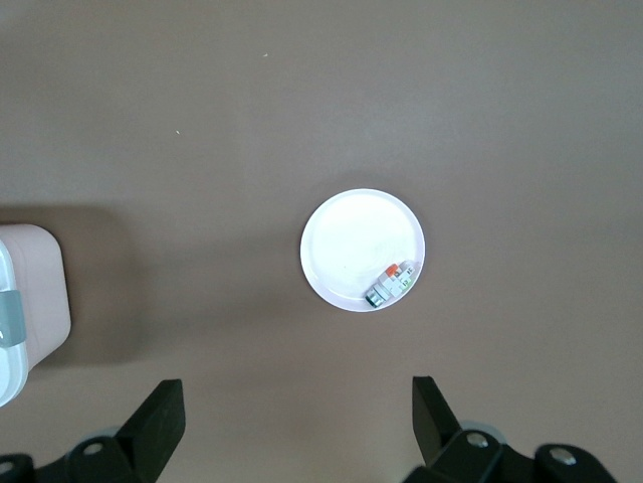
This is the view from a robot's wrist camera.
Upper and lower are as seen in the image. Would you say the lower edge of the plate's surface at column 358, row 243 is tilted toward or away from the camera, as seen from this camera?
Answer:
Away
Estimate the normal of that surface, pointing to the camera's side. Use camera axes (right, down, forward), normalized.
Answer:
[0.01, 0.16, -0.99]
